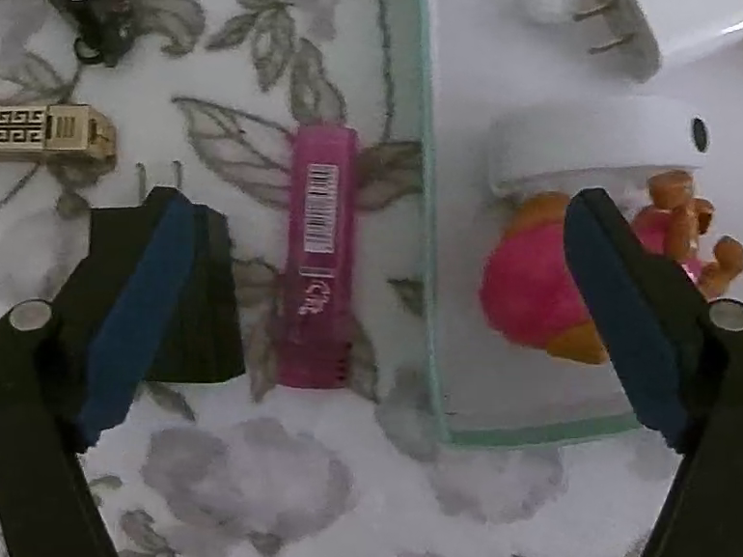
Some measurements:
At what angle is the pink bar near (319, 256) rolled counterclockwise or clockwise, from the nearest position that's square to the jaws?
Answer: 3 deg clockwise
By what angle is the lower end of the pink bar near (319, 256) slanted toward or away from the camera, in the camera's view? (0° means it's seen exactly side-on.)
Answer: 0 deg
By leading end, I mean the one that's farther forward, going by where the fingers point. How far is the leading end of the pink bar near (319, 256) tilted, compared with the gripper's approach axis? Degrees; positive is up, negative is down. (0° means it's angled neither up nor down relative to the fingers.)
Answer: 54
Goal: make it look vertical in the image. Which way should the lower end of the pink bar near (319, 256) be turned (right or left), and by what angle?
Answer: turn it 3 deg right
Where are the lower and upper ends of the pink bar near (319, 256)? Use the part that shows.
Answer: (312, 389) and (327, 122)
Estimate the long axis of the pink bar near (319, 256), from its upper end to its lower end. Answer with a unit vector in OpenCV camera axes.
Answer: [-0.05, 1.00, 0.04]
